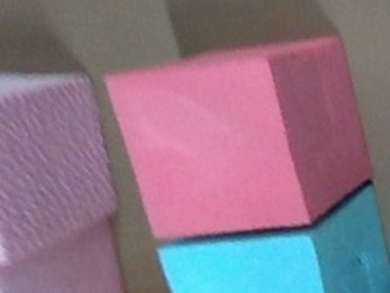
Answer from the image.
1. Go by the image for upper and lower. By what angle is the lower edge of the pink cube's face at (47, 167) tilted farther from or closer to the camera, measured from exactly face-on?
0 degrees
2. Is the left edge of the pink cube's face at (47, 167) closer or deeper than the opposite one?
closer
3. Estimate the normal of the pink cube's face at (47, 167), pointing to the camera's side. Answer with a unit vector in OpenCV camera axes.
(0.84, -0.01, -0.54)
